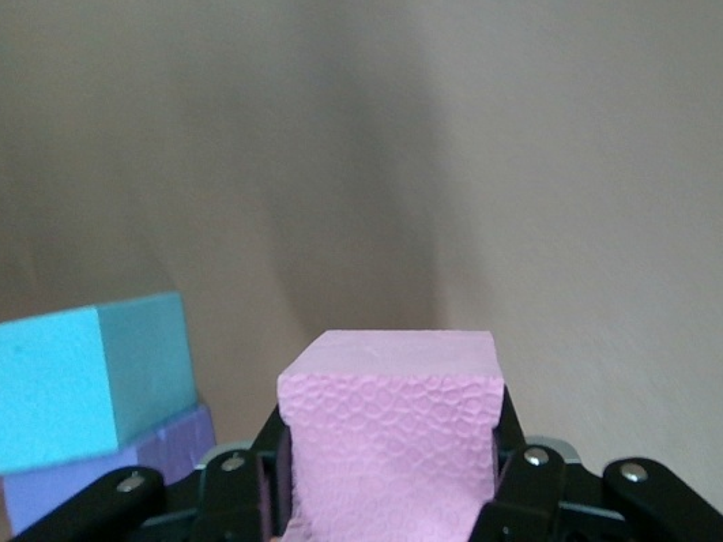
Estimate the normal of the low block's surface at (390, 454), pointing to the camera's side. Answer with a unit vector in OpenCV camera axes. (-0.15, 0.13, -0.98)
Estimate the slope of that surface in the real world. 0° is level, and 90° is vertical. 7°
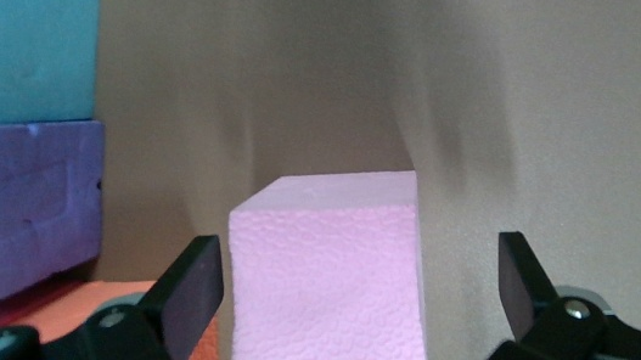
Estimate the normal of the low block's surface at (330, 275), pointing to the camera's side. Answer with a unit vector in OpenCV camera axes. (-0.19, 0.12, -0.97)
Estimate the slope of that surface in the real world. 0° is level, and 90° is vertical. 2°
